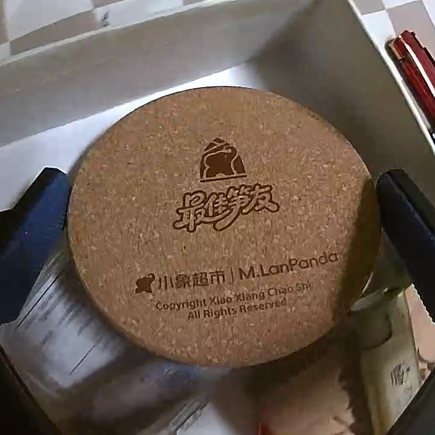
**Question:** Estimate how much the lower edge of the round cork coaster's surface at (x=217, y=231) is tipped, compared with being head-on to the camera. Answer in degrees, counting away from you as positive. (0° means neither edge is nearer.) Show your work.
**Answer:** Normal (right, down, forward): (0.00, -0.26, -0.96)
Result: -13

